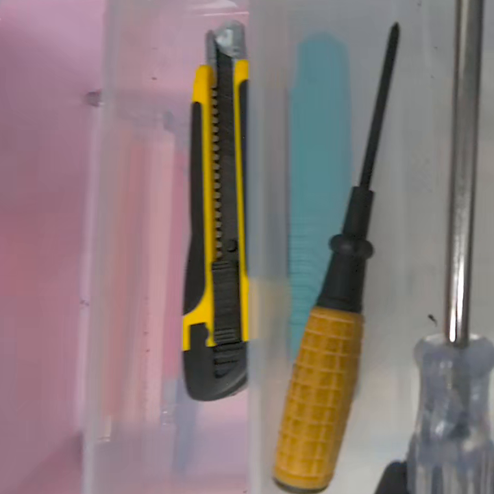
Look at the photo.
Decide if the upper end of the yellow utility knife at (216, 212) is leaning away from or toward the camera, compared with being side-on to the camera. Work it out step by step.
Ends: upper (218, 18); lower (215, 400)
Axis, lower to upper (right, down, forward): [-0.01, -0.98, 0.19]
Result: away from the camera
